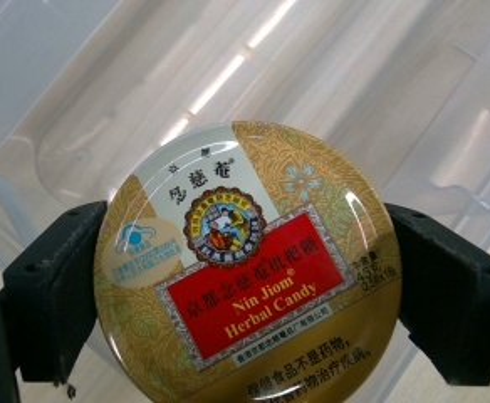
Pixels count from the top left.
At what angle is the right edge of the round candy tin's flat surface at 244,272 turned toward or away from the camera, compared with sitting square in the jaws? 0°
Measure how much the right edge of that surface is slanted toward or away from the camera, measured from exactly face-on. 6° away from the camera
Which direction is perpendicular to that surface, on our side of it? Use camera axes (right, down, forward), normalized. x=0.11, y=-0.09, z=-0.99
